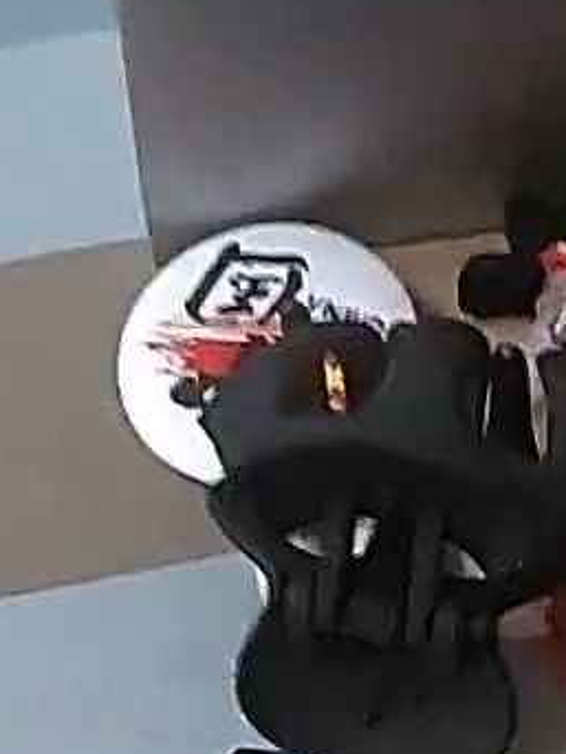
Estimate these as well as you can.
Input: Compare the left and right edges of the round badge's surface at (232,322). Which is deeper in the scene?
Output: the left edge
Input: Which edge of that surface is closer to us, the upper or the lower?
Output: the lower edge
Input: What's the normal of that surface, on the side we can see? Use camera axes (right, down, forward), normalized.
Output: [-0.11, -0.58, -0.81]
